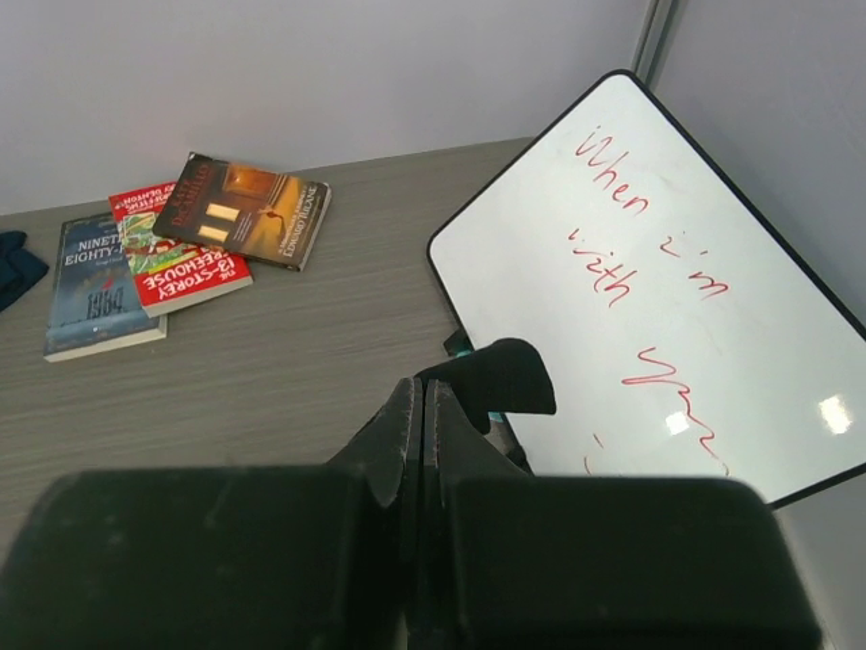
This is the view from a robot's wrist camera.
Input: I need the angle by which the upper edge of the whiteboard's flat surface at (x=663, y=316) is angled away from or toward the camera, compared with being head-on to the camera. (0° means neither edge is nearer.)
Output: Away by 10 deg.
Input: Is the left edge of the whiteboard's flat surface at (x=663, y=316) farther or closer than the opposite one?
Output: Farther.
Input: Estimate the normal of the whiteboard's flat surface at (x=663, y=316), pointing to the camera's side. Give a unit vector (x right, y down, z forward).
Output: x=-0.62, y=-0.16, z=-0.77
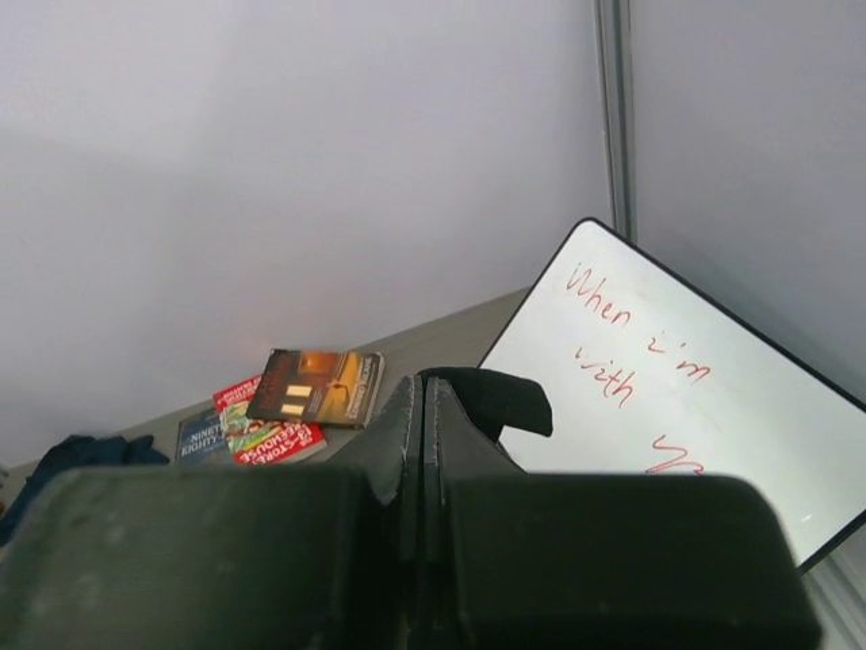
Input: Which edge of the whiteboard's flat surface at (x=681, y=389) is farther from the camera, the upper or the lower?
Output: Upper.
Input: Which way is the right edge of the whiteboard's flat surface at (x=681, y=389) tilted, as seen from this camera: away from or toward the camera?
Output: Toward.
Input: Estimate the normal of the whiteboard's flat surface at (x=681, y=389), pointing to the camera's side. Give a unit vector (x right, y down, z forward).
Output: x=-0.77, y=-0.24, z=-0.59
